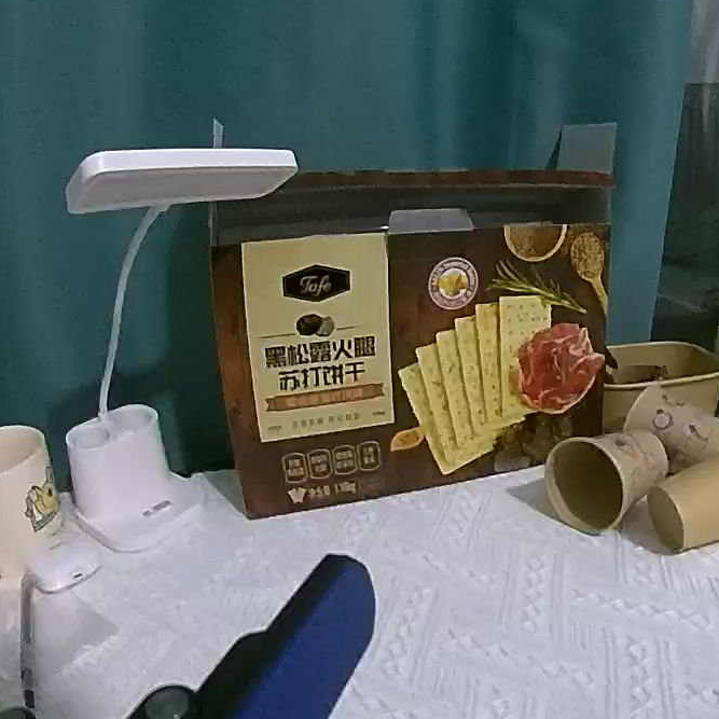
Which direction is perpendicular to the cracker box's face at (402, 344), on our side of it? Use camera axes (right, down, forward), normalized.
(0.19, 0.28, -0.94)
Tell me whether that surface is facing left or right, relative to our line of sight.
Right.
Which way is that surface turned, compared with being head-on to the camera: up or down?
Down.
